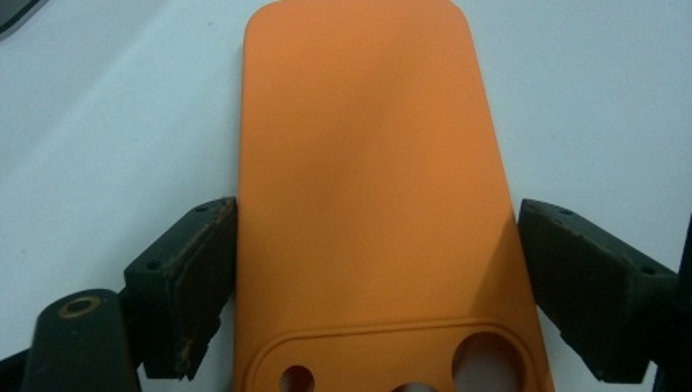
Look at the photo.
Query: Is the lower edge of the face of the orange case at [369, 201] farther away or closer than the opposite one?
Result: Closer
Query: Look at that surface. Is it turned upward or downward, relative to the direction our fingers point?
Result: Up
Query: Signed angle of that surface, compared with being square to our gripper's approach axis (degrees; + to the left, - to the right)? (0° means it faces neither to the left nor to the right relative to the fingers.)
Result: 0
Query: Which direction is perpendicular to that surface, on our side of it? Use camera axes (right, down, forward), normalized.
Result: [0.00, -0.36, -0.93]
